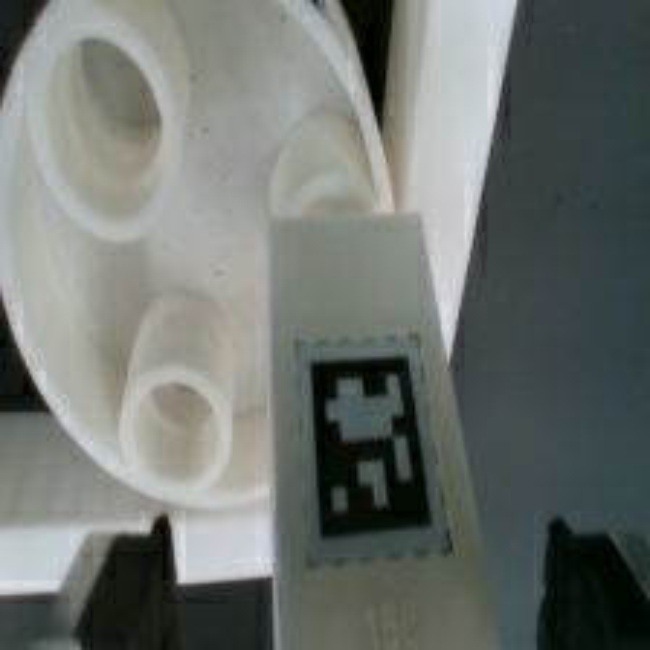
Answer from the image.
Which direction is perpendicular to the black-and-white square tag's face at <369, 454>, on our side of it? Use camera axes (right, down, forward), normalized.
(0.09, -0.56, -0.82)
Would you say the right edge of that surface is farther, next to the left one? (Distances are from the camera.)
Yes.
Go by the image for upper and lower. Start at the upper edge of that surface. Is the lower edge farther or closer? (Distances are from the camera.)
Closer.
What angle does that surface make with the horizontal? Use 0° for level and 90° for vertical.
73°.
